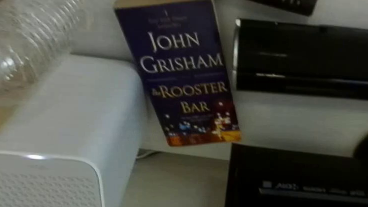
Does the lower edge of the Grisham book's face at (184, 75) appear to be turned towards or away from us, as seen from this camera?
away from us
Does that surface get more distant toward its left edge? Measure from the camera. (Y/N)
Y
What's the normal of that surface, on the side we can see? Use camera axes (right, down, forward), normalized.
[-0.14, 0.57, -0.81]
